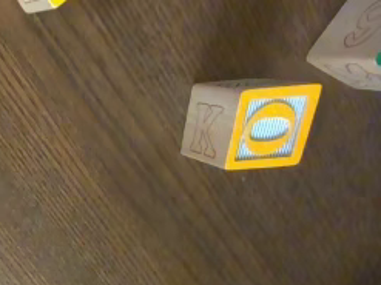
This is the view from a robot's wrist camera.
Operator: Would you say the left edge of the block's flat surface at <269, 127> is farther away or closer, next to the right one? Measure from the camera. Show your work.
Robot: Normal (right, down, forward): [0.52, 0.20, -0.83]
Result: Closer
